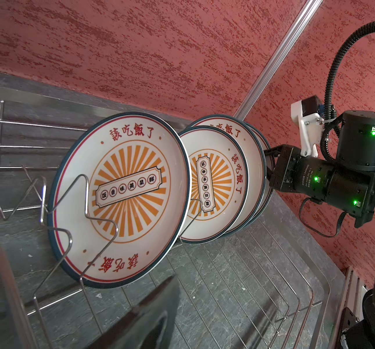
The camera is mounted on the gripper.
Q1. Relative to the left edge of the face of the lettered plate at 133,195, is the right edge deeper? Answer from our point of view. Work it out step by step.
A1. Normal (right, down, forward): x=-0.56, y=-0.18, z=-0.81
Result: No

